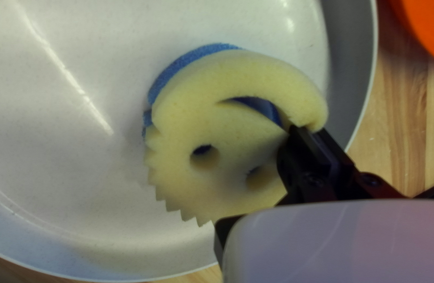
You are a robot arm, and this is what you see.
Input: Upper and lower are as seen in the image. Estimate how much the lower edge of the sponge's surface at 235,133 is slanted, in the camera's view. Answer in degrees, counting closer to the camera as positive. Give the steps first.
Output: Normal (right, down, forward): (0.15, 0.49, -0.86)
Result: -28
